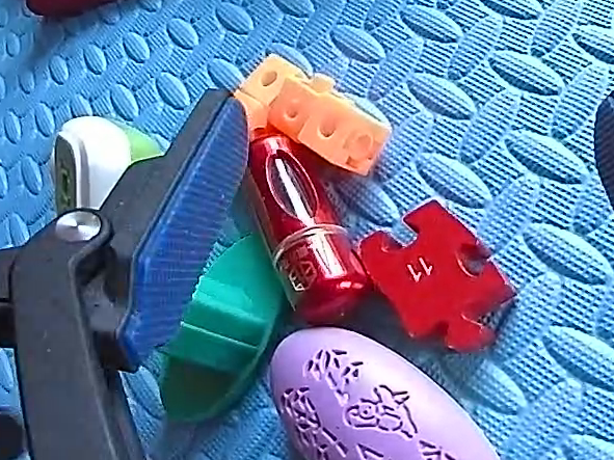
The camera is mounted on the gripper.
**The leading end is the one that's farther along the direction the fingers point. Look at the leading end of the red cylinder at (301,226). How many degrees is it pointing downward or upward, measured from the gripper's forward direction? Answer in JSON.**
{"direction": "up", "degrees": 16}

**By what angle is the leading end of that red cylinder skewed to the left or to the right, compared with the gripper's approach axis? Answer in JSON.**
{"direction": "left", "degrees": 26}

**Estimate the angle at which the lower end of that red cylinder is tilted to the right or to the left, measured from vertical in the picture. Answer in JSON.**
{"direction": "right", "degrees": 23}

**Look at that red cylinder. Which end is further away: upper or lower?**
Upper.

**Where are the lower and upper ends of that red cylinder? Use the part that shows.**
(343,320) and (263,131)

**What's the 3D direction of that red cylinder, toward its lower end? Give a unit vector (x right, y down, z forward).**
(0.31, 0.78, -0.54)

